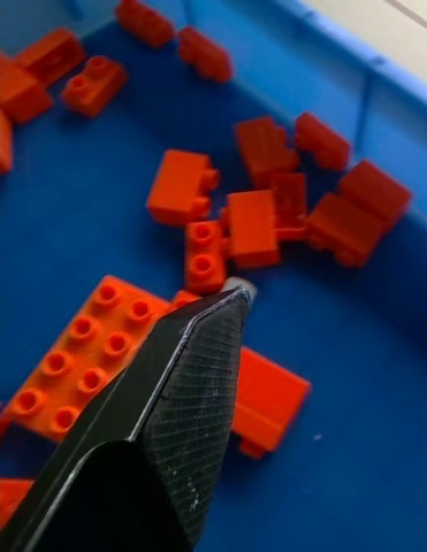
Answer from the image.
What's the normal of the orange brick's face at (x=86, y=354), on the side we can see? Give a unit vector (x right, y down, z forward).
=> x=-0.16, y=-0.32, z=-0.93
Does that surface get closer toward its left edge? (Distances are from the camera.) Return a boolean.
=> False
